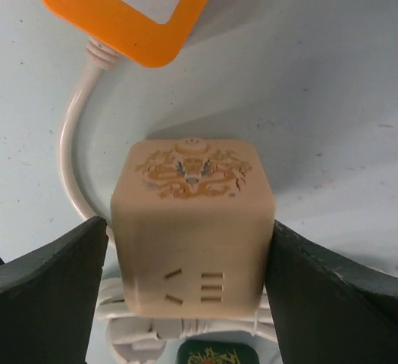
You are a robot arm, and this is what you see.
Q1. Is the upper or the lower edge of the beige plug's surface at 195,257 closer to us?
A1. the upper edge

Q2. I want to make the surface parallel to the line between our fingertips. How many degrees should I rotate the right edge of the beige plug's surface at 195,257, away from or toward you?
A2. turn it away from me by 2 deg

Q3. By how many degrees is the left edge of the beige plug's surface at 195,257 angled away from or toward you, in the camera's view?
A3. 0 deg

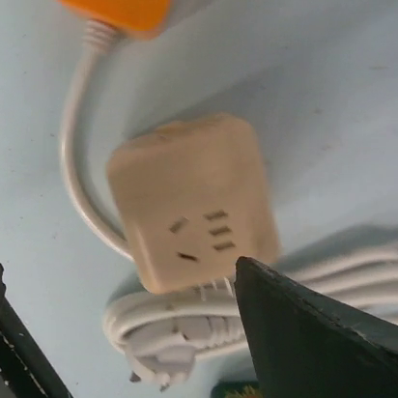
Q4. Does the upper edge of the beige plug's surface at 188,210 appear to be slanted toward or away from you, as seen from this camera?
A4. toward me

